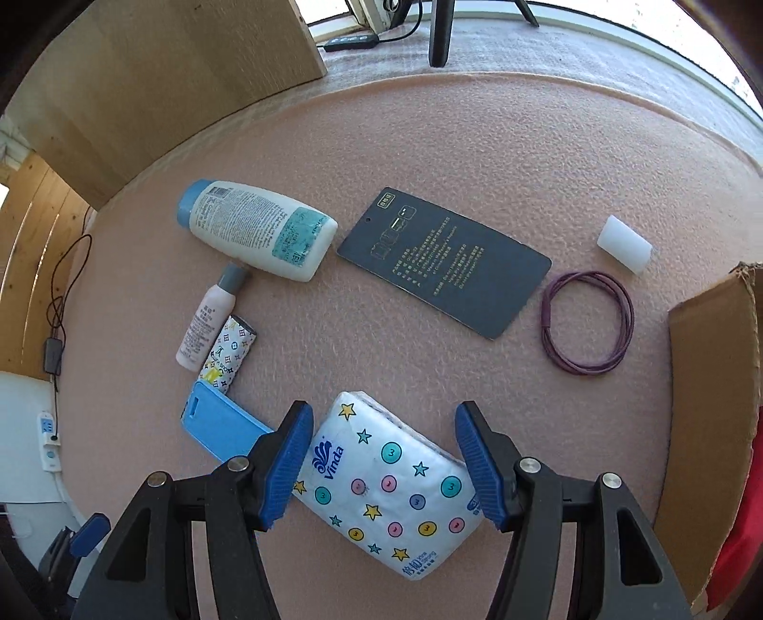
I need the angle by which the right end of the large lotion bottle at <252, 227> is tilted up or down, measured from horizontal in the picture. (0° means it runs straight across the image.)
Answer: down by 21°
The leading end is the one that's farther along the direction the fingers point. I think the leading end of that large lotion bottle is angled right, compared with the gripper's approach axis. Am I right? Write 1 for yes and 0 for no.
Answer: 0
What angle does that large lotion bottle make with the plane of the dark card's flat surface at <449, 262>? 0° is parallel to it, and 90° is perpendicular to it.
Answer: 6°
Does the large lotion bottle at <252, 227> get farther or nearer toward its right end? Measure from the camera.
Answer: nearer
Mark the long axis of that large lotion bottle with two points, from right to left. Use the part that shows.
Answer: <326, 257> and <180, 200>
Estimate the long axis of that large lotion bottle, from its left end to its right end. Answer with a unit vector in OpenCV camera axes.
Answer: (0.87, 0.42, -0.25)
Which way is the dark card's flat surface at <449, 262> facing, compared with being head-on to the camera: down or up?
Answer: up
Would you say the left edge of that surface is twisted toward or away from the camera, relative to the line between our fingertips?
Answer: away from the camera
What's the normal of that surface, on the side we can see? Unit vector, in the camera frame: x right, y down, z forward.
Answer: (-0.27, -0.25, -0.93)
